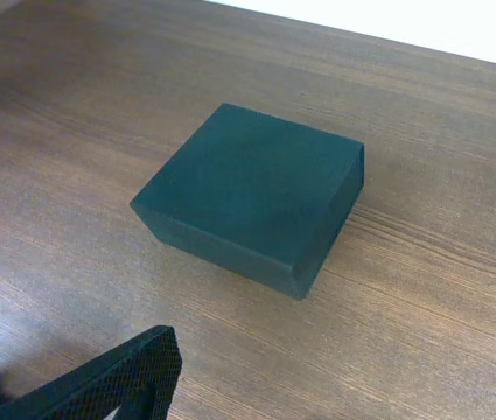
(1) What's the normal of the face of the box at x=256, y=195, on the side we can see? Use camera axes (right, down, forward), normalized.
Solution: x=-0.24, y=-0.56, z=-0.79
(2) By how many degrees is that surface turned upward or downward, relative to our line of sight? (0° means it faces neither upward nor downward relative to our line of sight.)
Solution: upward by 37°
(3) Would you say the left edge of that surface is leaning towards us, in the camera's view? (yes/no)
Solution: no
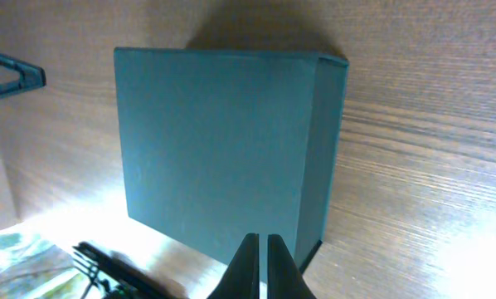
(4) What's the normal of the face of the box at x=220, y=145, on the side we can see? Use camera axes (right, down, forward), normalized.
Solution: x=-0.54, y=0.22, z=-0.81
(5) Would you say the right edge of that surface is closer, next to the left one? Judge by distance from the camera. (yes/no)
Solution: yes
